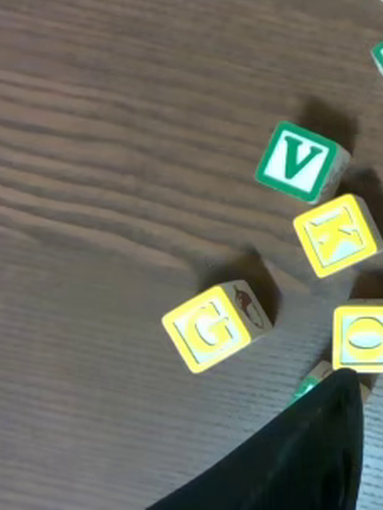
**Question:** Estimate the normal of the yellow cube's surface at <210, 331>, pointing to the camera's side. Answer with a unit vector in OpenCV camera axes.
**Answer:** x=-0.41, y=0.02, z=-0.91

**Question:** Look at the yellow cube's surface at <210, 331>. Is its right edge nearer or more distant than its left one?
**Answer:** nearer

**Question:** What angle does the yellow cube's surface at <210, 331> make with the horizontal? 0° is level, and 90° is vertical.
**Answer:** 1°

